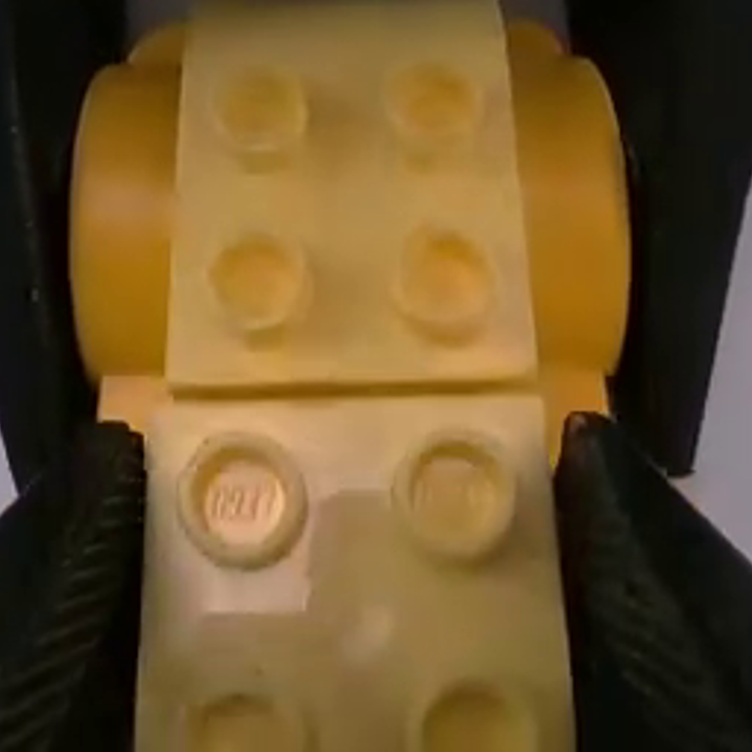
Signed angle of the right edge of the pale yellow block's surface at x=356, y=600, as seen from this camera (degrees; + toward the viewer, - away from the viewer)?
2
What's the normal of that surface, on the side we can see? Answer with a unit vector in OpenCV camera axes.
(-0.01, -0.25, -0.97)
